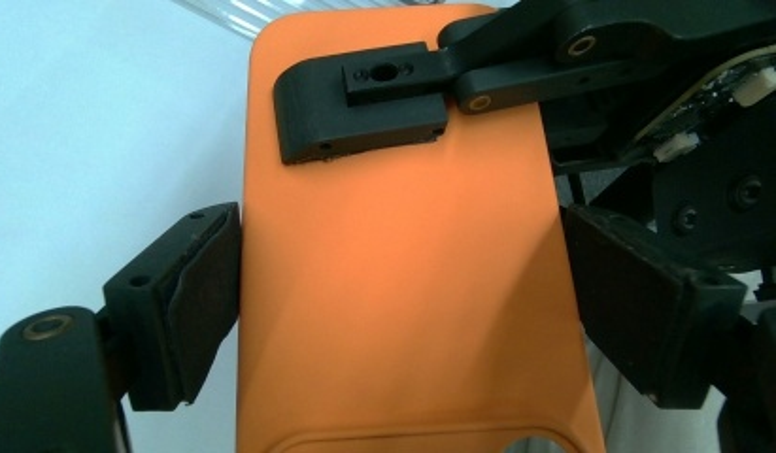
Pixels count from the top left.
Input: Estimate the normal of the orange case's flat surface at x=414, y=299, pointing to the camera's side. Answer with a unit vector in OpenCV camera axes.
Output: x=0.03, y=-0.23, z=-0.97
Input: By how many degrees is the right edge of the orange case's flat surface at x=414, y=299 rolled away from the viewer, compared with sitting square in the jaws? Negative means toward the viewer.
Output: 0
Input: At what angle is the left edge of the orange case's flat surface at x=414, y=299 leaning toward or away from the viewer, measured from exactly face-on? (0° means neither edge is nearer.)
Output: Toward the viewer by 6 deg.
